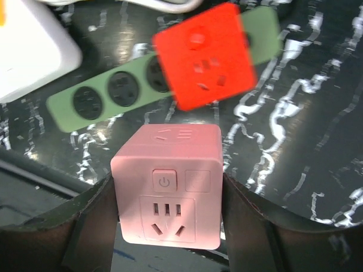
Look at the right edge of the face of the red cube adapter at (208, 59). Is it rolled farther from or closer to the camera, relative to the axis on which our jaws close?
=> Closer to the camera.
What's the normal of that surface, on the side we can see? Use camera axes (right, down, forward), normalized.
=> (-0.11, 0.35, -0.93)
